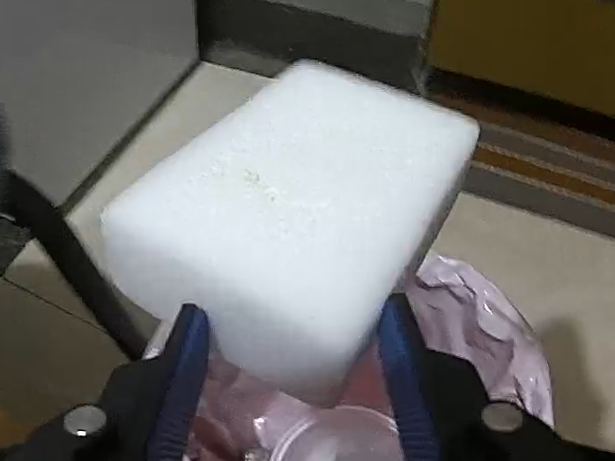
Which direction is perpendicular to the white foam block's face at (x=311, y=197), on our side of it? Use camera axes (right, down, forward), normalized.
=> (0.13, -0.66, -0.74)
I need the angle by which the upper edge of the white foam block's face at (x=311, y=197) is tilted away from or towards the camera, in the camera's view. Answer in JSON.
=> {"direction": "away", "degrees": 46}
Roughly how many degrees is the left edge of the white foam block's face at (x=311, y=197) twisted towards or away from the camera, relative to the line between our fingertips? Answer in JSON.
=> {"direction": "towards", "degrees": 5}
